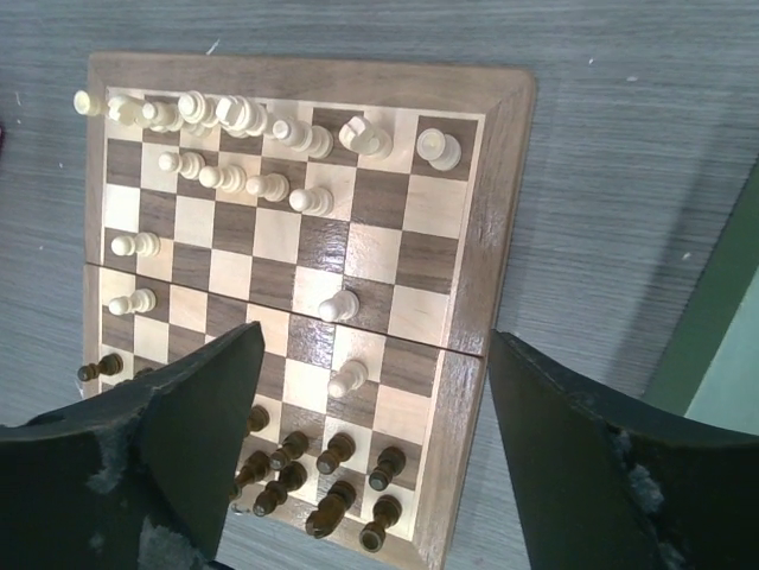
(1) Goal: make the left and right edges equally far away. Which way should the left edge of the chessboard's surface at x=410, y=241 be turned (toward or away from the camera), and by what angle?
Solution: Turn it 16° toward the camera.
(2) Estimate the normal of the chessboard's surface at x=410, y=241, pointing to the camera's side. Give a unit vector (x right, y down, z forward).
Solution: x=-0.34, y=0.13, z=-0.93
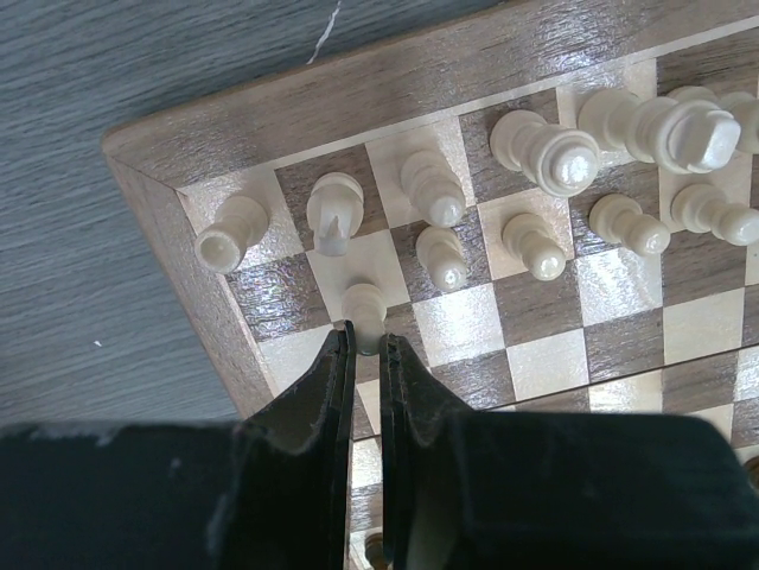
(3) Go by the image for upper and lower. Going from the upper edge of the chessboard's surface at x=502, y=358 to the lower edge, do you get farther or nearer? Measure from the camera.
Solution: Farther.
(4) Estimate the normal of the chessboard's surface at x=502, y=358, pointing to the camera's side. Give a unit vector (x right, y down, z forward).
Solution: x=0.02, y=0.43, z=-0.90
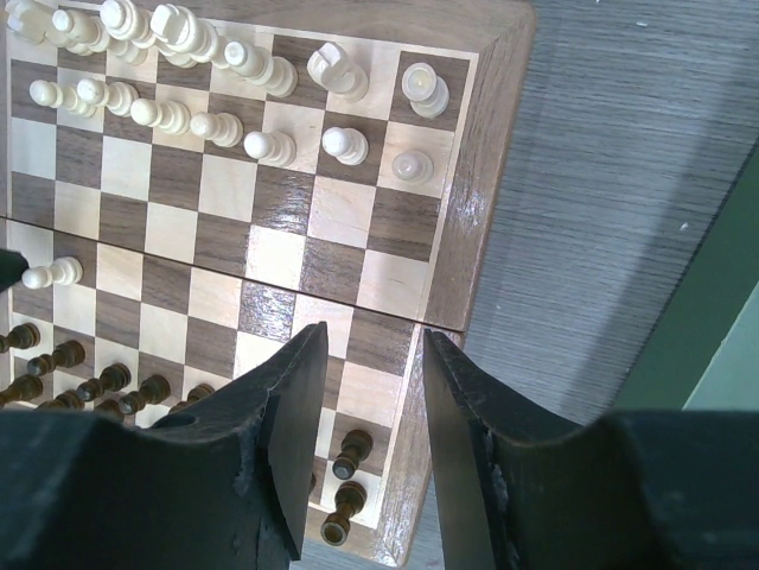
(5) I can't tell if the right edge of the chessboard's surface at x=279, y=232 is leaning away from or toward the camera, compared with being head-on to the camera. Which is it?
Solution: Toward.
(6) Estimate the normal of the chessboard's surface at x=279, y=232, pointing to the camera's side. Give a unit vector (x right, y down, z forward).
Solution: x=-0.24, y=0.19, z=-0.95
